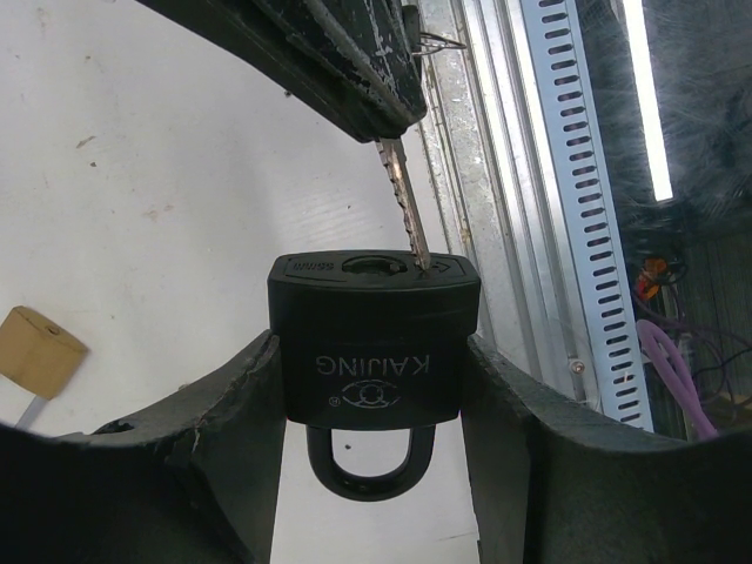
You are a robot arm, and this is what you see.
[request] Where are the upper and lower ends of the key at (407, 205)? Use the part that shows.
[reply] (388, 137) and (426, 270)
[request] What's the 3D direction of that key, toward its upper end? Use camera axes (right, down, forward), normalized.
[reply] (-0.30, -0.90, -0.31)
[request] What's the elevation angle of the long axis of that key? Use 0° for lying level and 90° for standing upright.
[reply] 12°
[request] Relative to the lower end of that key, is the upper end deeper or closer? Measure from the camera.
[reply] closer
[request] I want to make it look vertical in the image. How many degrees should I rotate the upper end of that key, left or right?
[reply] turn it right by 16°
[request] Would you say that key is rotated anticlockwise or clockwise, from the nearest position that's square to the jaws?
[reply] anticlockwise
